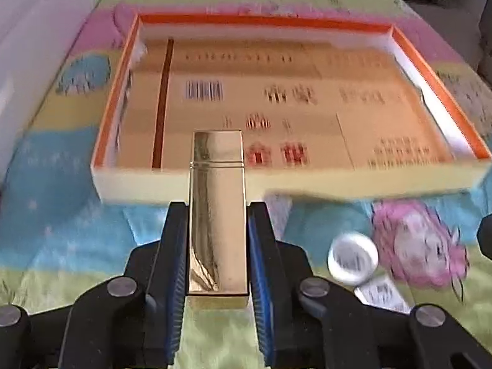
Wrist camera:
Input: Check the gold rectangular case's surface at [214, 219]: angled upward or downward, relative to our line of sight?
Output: Up
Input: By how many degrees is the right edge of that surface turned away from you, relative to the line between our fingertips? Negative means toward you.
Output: -1
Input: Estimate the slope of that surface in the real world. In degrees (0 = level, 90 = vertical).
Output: 15 degrees
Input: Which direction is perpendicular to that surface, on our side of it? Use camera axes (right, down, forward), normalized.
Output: [0.05, -0.43, -0.90]
